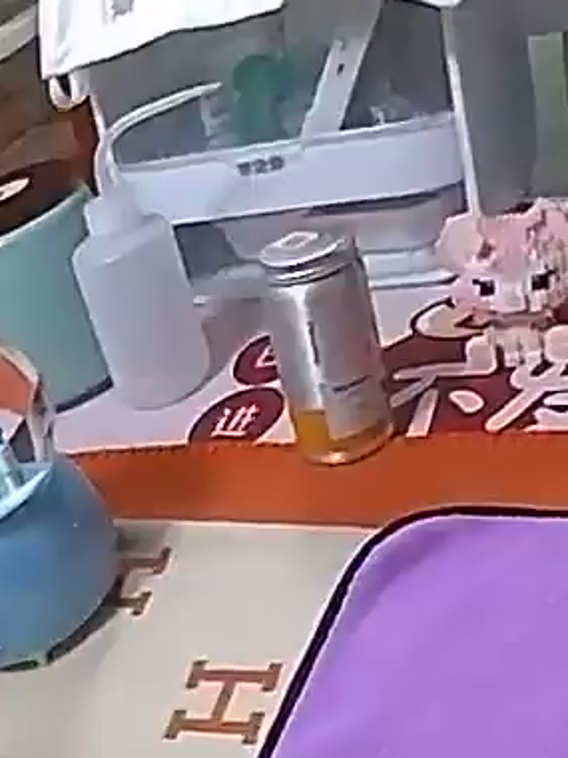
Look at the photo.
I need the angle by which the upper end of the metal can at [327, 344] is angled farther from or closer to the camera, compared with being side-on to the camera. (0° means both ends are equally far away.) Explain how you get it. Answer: Ends: upper [307, 227]; lower [349, 460]
Axis, lower to upper (right, down, forward): [-0.21, -0.90, -0.38]
Result: Closer by 21°.
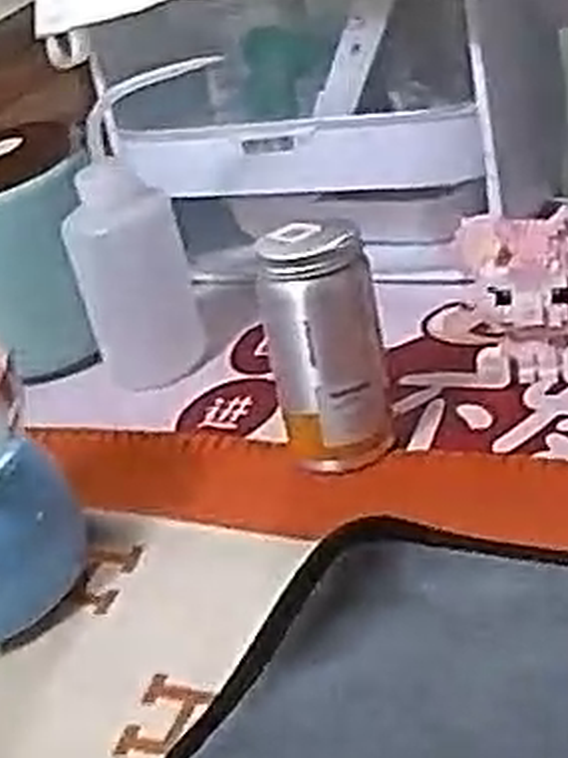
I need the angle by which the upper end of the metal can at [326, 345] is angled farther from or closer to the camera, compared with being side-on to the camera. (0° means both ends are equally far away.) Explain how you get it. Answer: Ends: upper [302, 221]; lower [351, 469]
Axis, lower to upper (right, down, forward): [-0.21, -0.89, -0.41]
Result: Closer by 23°.
